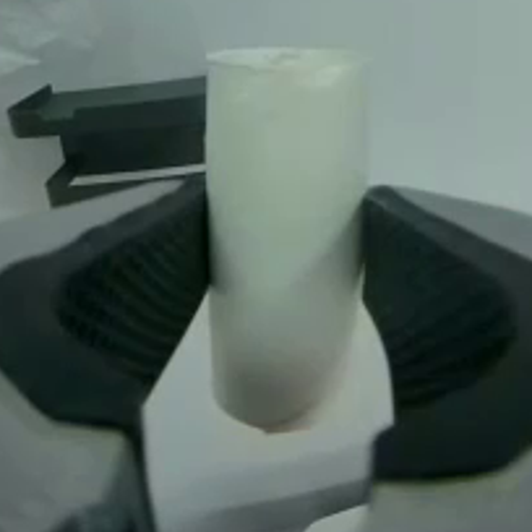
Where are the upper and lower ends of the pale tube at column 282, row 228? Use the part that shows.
column 277, row 50 and column 288, row 428
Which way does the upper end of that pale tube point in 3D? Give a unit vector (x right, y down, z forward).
[-0.04, -0.73, -0.68]
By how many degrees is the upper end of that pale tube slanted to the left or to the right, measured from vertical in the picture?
2° to the left
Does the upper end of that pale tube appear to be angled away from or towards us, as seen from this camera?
towards us
